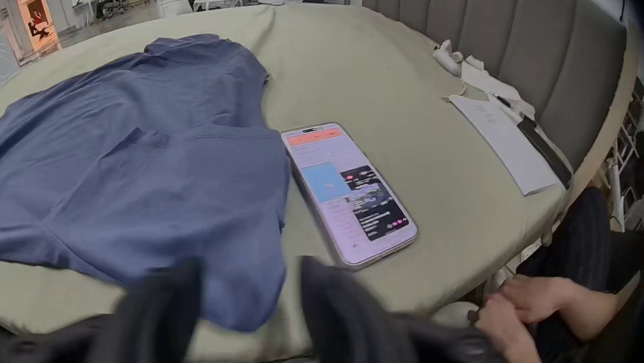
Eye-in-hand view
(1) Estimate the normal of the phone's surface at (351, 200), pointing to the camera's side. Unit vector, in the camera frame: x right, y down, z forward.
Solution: (0.14, -0.65, -0.75)
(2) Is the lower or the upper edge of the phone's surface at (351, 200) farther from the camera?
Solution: upper
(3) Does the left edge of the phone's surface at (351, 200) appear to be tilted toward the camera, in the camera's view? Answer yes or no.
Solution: yes
